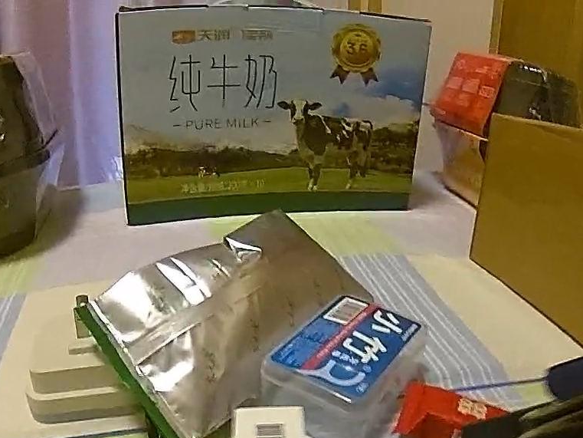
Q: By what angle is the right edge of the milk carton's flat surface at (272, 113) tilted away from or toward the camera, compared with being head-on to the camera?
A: 15 degrees away from the camera
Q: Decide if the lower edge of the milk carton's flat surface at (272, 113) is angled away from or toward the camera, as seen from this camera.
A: away from the camera
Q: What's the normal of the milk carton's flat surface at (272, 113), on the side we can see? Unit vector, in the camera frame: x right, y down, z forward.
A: x=0.28, y=0.32, z=-0.91
